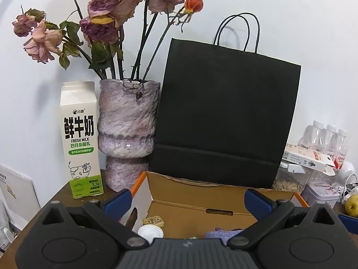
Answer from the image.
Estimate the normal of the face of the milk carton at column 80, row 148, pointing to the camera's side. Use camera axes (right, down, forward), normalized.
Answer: (0.55, 0.28, -0.79)
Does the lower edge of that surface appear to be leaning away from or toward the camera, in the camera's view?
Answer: Away.
